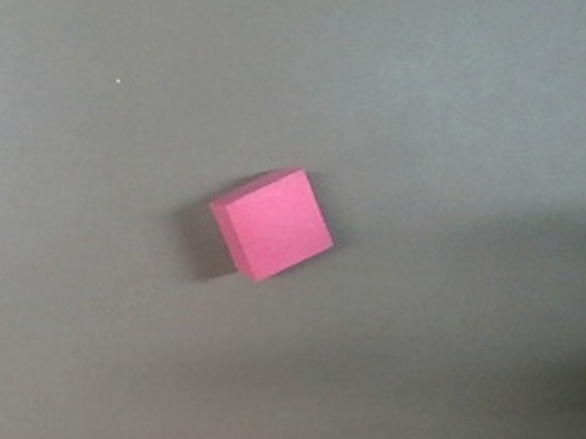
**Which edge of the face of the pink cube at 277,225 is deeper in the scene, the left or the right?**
right

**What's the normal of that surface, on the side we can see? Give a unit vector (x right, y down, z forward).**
[0.24, 0.07, -0.97]

